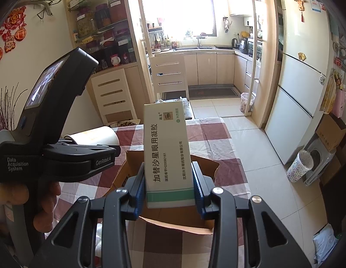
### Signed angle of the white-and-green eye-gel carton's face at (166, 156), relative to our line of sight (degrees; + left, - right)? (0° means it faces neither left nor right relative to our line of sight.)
4

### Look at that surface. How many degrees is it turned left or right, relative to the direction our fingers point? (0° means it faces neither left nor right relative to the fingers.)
left by 4°

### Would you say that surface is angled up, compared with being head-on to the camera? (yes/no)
yes

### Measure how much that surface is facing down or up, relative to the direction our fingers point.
up by 38°

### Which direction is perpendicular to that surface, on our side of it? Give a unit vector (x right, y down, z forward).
[-0.03, -0.38, -0.93]

